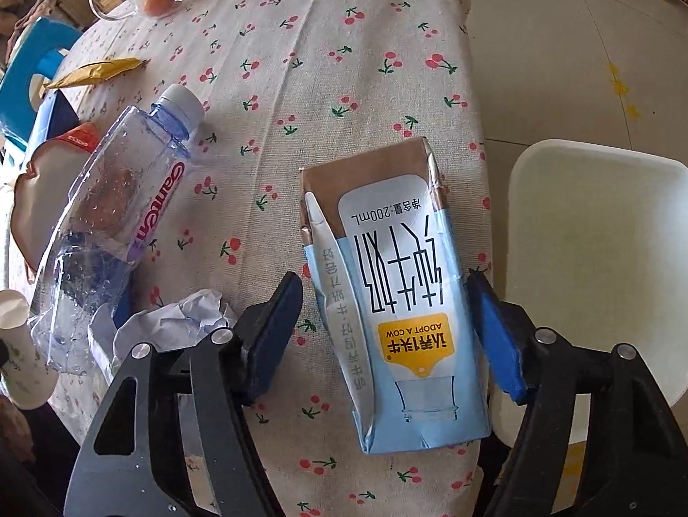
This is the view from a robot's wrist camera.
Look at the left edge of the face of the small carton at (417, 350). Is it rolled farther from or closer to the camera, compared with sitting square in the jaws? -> Farther
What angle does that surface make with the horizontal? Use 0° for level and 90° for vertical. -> 7 degrees
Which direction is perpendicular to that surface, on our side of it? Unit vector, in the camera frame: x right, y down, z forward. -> [-0.35, -0.05, -0.94]
